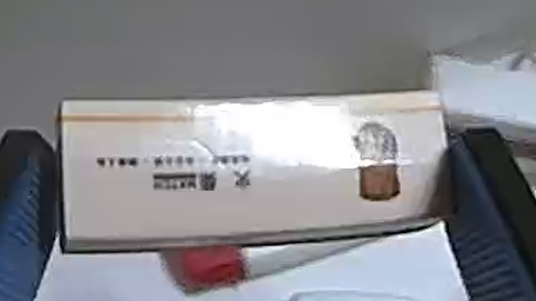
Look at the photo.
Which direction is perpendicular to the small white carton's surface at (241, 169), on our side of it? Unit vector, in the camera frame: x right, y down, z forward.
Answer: x=0.21, y=-0.08, z=-0.97
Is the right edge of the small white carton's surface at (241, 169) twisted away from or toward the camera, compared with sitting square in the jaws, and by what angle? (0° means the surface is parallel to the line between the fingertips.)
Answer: away from the camera by 10 degrees
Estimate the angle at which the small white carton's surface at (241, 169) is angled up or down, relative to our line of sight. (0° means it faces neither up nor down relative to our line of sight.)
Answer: up by 3 degrees
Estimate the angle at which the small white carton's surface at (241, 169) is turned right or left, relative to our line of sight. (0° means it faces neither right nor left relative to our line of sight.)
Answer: right by 11 degrees
